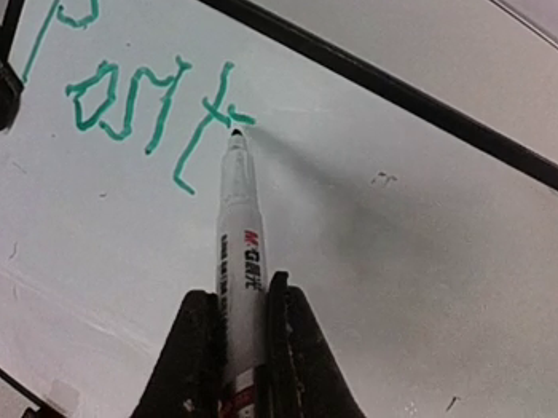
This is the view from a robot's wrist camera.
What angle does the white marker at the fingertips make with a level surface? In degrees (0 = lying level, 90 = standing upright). 27°
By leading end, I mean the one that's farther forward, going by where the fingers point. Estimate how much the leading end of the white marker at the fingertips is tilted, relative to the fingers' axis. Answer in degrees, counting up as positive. -8
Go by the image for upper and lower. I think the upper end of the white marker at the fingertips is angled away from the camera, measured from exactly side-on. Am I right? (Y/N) Y
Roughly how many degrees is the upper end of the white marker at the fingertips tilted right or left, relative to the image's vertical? 2° left
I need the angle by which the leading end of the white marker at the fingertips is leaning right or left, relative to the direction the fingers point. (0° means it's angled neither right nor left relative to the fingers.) 1° left
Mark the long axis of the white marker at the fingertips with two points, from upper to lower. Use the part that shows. 236,129 and 247,417
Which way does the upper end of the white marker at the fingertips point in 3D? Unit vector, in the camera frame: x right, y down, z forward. x=-0.09, y=-0.59, z=0.81
